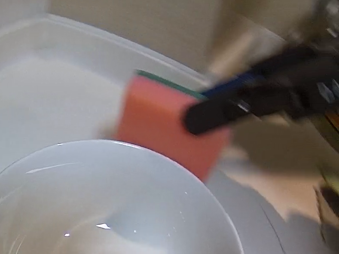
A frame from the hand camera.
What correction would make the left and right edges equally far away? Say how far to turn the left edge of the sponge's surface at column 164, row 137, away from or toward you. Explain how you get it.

Normal (right, down, forward): (0.06, 0.18, -0.98)
Result: Turn it 3 degrees away from me.

